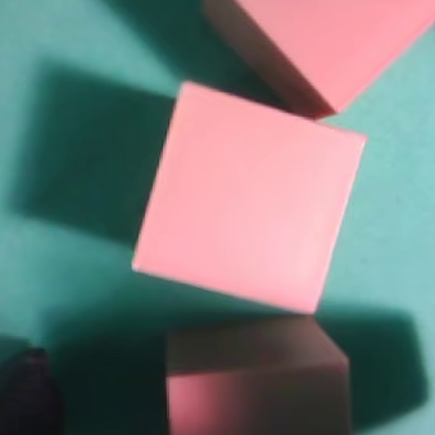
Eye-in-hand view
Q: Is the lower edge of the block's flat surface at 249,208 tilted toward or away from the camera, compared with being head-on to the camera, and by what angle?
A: away by 5 deg
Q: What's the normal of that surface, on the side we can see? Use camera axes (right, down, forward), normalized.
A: [0.04, 0.10, -0.99]
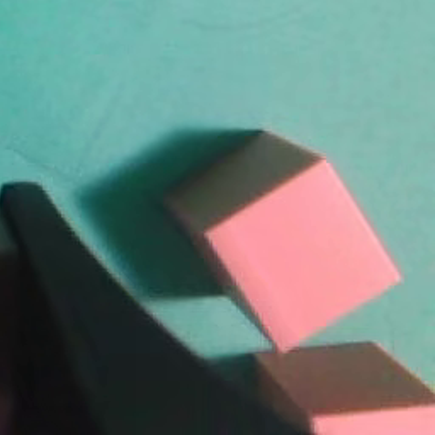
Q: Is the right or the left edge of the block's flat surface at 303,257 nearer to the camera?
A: left
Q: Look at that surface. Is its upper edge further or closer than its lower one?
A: closer
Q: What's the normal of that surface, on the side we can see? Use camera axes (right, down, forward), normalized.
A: [0.29, 0.27, -0.92]
